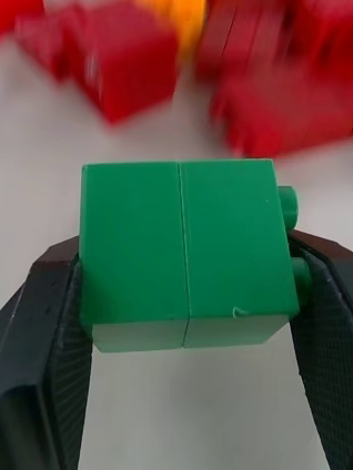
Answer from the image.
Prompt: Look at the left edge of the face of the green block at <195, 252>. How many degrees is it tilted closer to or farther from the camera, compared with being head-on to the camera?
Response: 4 degrees closer

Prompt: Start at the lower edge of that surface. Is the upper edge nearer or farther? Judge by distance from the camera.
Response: farther

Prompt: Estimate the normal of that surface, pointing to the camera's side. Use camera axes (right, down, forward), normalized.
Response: x=0.03, y=-0.37, z=-0.93

